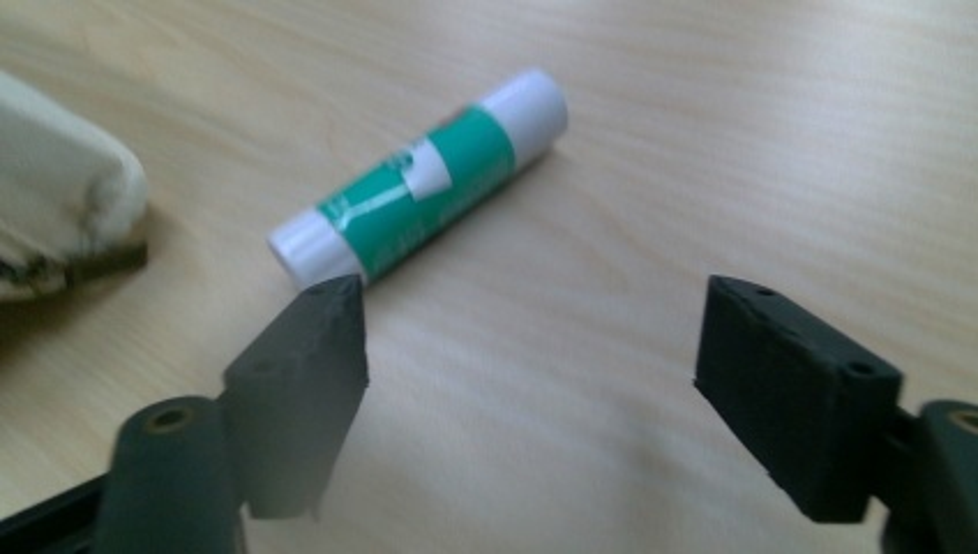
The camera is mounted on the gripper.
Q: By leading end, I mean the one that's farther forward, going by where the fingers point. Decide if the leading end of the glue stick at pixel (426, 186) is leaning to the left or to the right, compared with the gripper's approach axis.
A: to the right
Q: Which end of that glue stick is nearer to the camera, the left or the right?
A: the left end
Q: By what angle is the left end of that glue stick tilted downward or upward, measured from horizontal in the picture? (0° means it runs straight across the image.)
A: downward by 35 deg
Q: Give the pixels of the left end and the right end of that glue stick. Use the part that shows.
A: (292, 280) and (561, 93)
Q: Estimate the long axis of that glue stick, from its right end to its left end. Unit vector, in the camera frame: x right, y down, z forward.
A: (-0.74, 0.60, -0.32)
